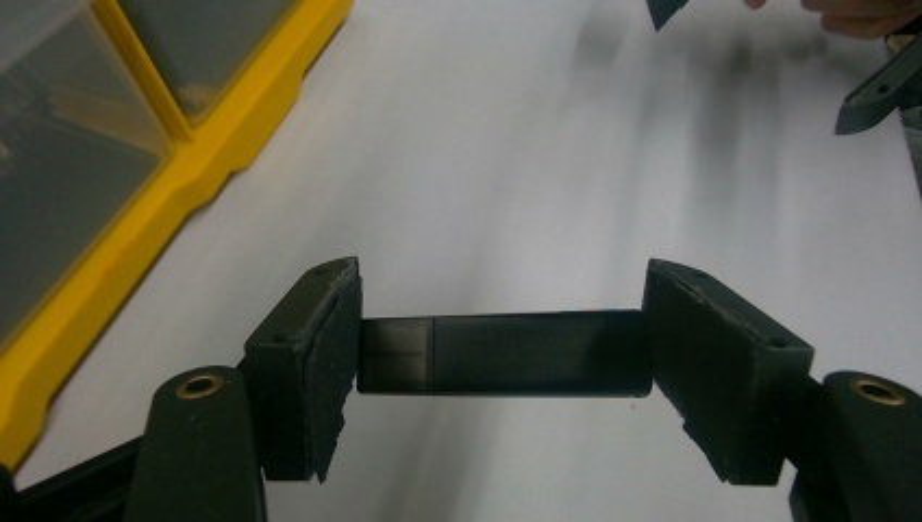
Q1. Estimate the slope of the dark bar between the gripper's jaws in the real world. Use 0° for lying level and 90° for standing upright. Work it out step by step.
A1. Ends: left <358, 356>; right <650, 356>
Axis, right to left (right, down, forward): (-1.00, 0.01, 0.04)
Up: (0.08, -0.49, -0.87)
Result: 7°

